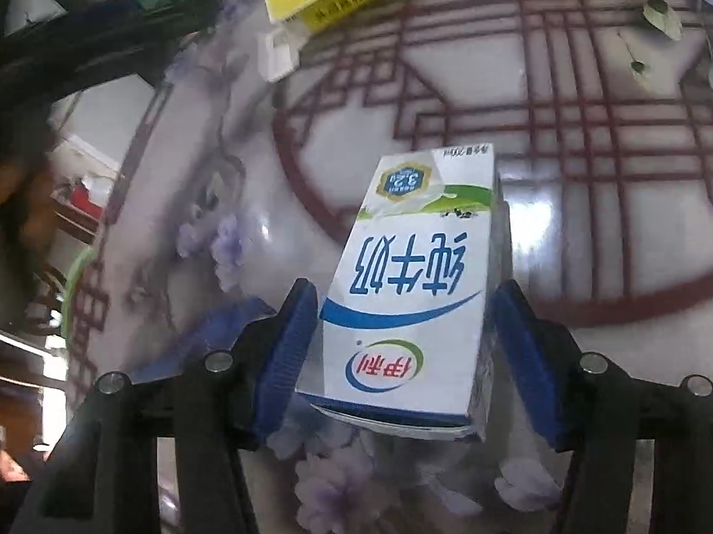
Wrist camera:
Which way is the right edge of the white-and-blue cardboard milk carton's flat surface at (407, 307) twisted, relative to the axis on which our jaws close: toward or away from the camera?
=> toward
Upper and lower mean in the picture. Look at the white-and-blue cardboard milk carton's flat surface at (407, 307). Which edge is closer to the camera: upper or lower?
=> lower
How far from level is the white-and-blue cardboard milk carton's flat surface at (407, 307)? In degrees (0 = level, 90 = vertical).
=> 17°
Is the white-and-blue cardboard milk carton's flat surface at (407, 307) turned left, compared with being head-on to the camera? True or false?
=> true
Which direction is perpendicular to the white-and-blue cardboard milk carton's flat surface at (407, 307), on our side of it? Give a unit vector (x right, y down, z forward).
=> x=-0.42, y=-0.53, z=-0.74
